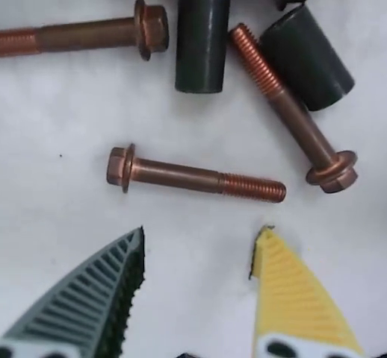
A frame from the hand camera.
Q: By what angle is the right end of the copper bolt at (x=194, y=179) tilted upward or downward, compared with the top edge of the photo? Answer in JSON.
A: {"direction": "down", "degrees": 9}
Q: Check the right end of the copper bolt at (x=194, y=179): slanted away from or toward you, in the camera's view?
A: away
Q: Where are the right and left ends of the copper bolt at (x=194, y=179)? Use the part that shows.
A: (x=286, y=194) and (x=107, y=164)
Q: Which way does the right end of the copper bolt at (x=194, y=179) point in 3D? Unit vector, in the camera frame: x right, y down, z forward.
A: x=0.98, y=0.16, z=0.13
